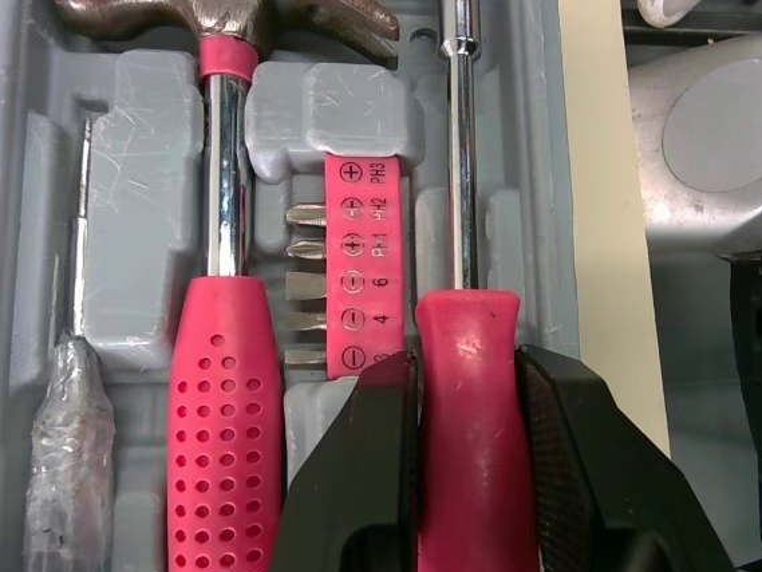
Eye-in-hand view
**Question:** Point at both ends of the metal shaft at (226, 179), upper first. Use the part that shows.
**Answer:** (225, 74) and (228, 275)

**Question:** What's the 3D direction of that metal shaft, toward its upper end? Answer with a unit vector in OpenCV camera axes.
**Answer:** (-0.04, -0.98, 0.18)

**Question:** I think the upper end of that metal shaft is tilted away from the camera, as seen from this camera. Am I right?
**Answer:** Yes

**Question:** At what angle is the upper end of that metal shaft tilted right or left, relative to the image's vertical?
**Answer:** Left by 1°

